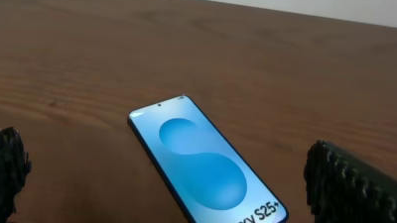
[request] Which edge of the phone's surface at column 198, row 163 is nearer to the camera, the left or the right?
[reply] The left edge.
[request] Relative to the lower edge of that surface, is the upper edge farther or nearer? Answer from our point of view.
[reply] Farther.
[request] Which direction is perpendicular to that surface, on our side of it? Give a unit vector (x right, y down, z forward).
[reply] x=0.16, y=-0.71, z=-0.69
